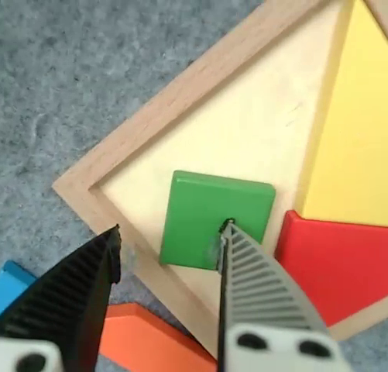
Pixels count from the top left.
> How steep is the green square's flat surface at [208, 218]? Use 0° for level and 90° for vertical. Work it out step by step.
Normal (right, down, forward): x=0.03, y=0.38, z=-0.93
Up: x=0.05, y=0.34, z=-0.94
Result: 3°
